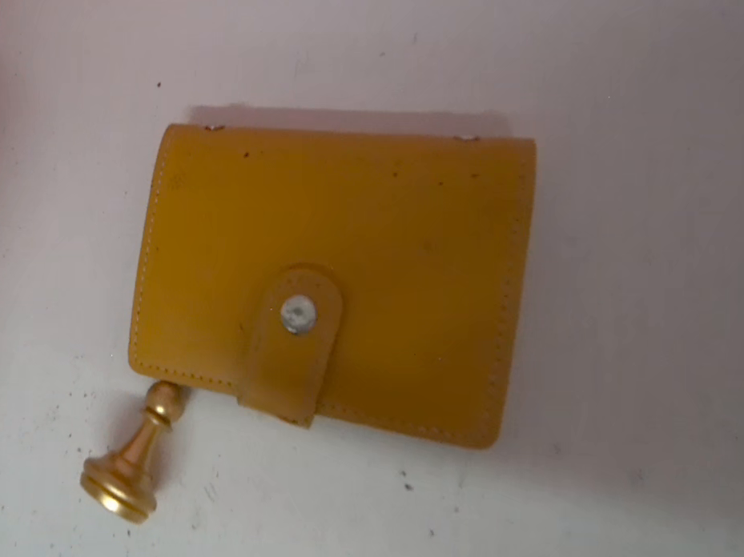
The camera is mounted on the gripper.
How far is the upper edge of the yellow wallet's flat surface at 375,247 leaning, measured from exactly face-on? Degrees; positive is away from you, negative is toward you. 12
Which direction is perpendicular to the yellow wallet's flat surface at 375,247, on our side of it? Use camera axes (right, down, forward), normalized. (0.01, -0.16, -0.99)
